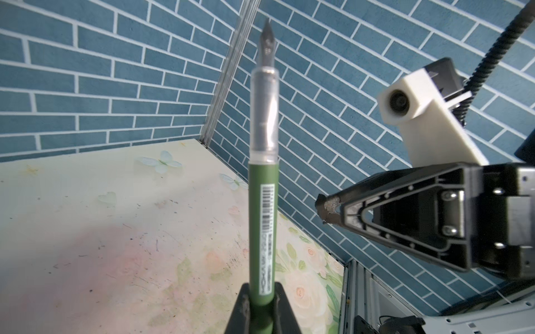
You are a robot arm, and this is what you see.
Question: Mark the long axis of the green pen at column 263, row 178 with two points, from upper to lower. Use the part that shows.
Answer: column 265, row 20 and column 260, row 332

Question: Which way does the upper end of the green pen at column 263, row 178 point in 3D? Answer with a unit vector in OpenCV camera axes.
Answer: (0.02, -0.99, -0.14)

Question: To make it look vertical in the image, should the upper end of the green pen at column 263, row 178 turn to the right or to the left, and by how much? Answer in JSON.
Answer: {"turn": "left", "degrees": 1}

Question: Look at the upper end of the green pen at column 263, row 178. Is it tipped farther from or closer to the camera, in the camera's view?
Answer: closer

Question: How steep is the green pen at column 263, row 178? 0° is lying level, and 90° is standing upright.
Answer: 56 degrees

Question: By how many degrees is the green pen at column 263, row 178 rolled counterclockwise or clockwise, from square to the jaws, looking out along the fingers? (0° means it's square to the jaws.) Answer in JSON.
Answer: {"direction": "CW", "degrees": 1}

